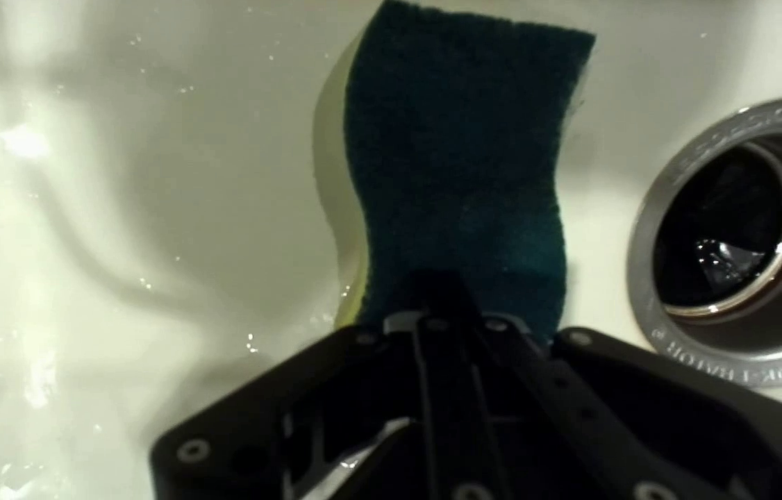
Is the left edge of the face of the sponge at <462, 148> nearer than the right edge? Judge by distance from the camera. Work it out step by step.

Normal (right, down, forward): [0.12, 0.17, -0.98]
Result: Yes

